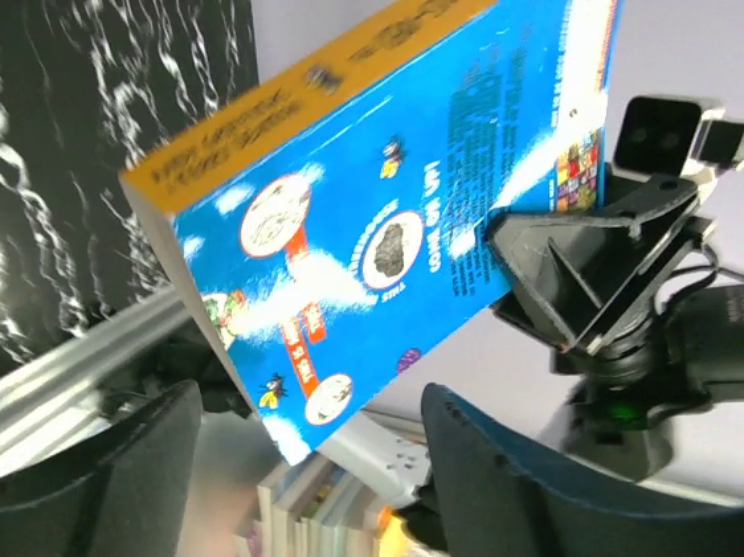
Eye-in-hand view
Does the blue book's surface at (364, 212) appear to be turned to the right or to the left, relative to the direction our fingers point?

Right.

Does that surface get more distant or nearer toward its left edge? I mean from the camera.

Nearer.

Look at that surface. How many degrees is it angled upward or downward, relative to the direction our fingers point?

11° up.

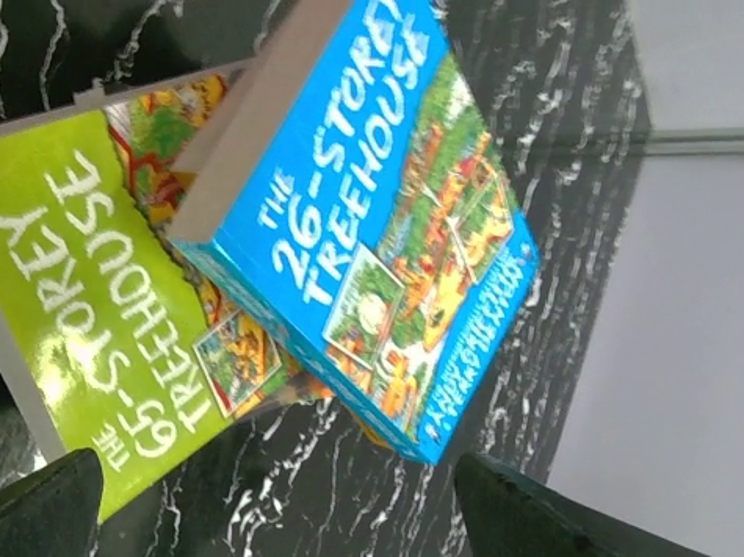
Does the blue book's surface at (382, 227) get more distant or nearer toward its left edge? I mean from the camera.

Nearer.

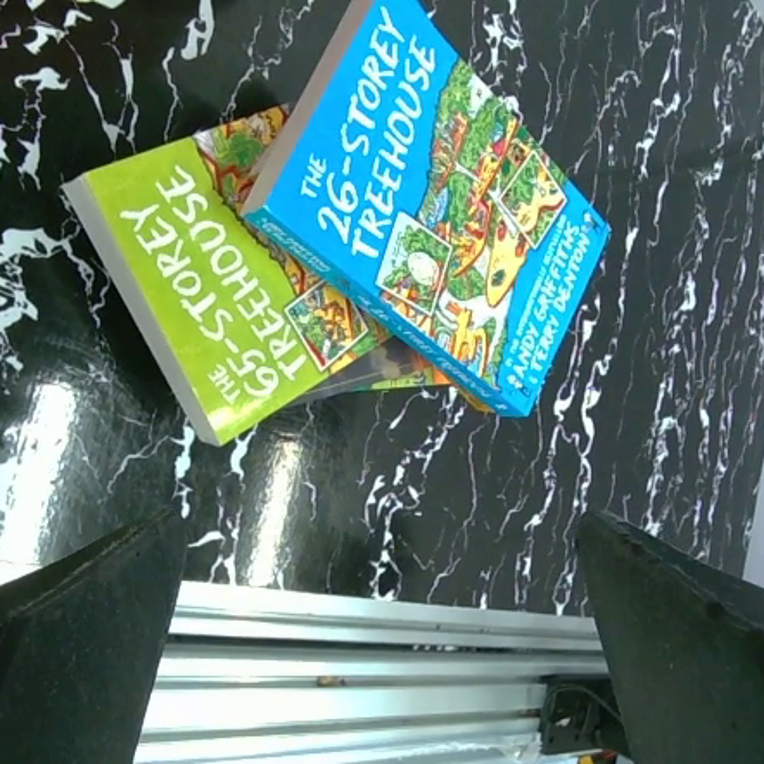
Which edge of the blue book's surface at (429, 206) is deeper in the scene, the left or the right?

Right.

